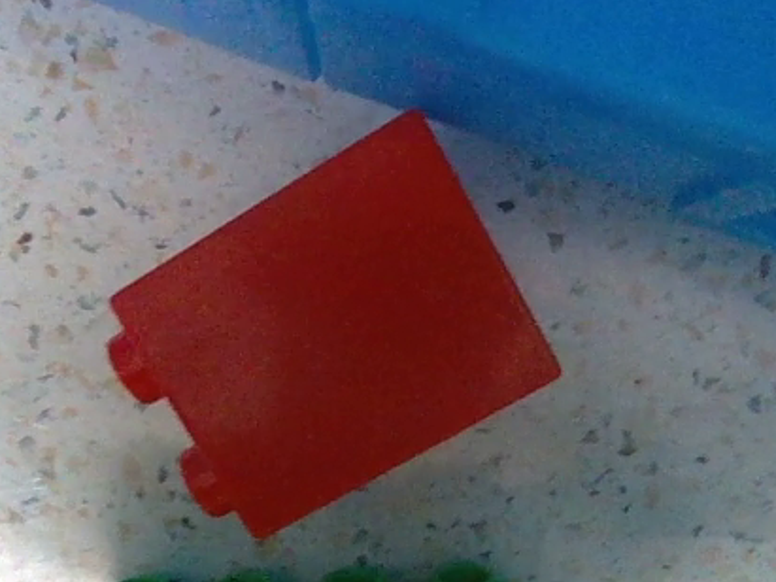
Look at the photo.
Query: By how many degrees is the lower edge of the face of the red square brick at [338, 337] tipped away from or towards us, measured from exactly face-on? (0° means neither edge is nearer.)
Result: away from us by 5°
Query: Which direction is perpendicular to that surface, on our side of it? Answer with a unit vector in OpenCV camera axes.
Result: [0.01, 0.02, -1.00]
